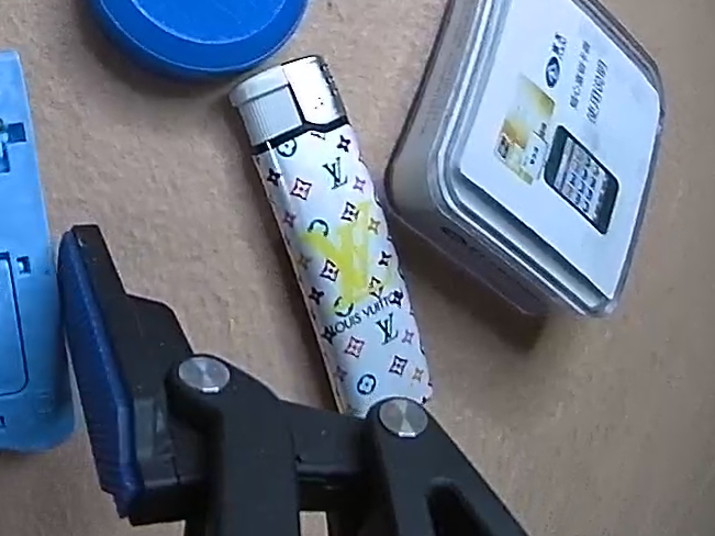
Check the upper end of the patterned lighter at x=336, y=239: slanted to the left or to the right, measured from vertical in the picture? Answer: left
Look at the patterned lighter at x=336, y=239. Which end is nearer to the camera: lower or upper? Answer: upper
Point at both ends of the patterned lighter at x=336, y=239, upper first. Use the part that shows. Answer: x=270, y=64 and x=386, y=418
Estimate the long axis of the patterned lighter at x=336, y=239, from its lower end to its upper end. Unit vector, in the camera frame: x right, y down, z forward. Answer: x=-0.33, y=-0.92, z=-0.21
